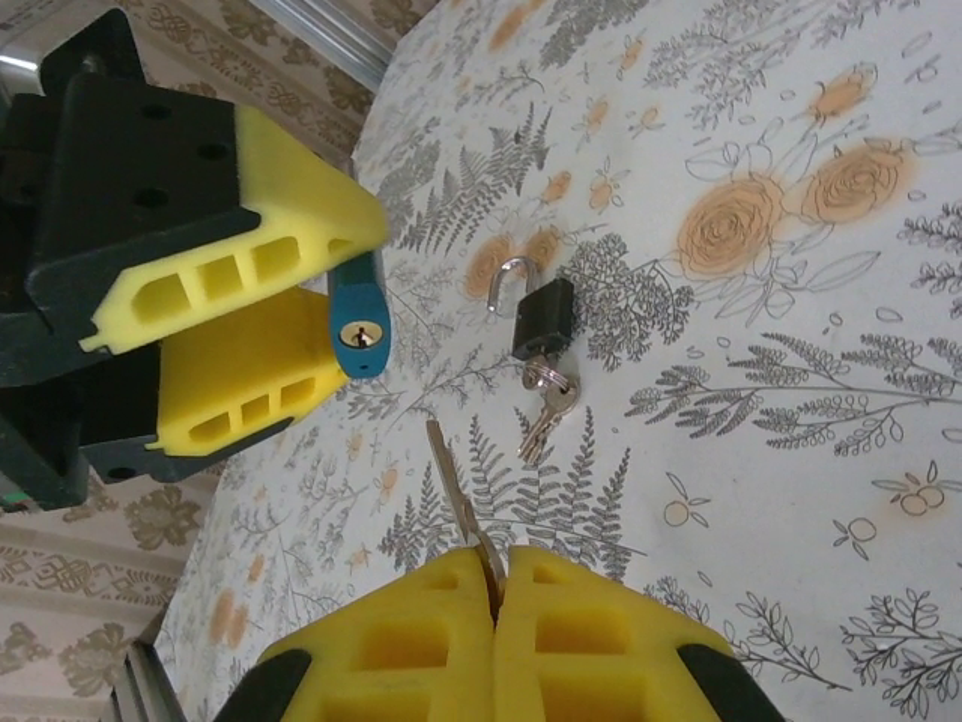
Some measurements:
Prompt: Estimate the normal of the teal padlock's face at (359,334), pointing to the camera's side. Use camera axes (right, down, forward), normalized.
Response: x=0.22, y=0.79, z=-0.58

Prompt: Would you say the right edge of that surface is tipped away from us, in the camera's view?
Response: yes

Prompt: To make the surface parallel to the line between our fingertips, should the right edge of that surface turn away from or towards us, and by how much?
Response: turn it towards us by 12 degrees

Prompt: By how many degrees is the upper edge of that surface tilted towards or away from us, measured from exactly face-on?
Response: towards by 50 degrees

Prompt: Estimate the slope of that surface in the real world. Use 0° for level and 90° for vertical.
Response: 81 degrees

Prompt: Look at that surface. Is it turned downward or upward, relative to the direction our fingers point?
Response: down

